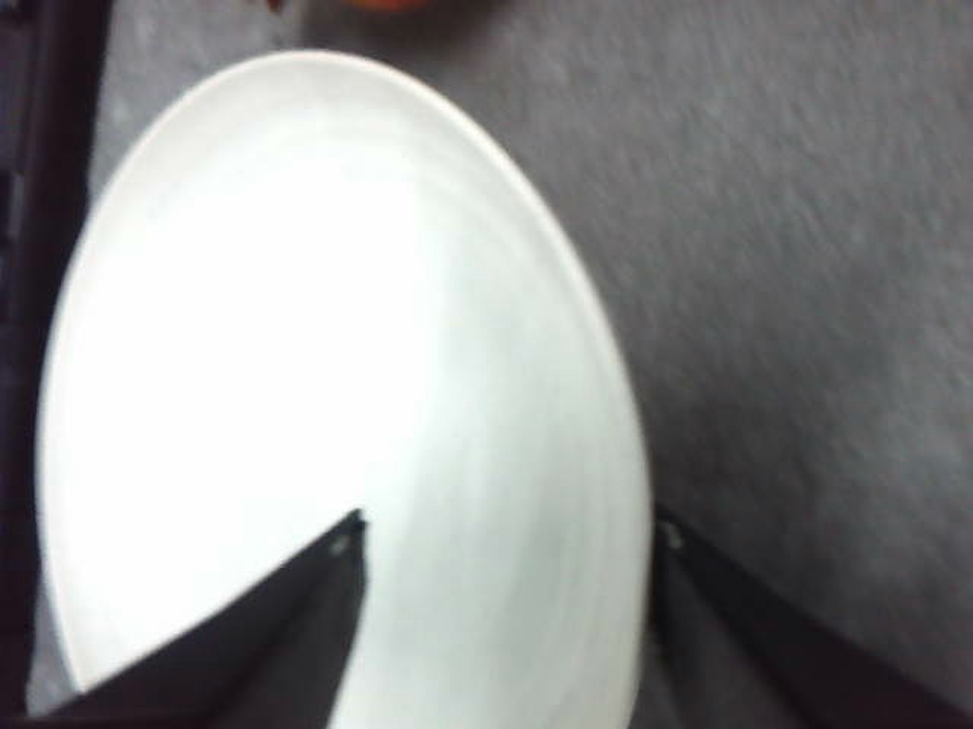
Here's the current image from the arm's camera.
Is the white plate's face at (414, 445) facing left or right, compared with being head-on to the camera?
left

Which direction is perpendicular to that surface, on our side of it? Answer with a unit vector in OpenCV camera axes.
x=-0.59, y=-0.03, z=-0.81

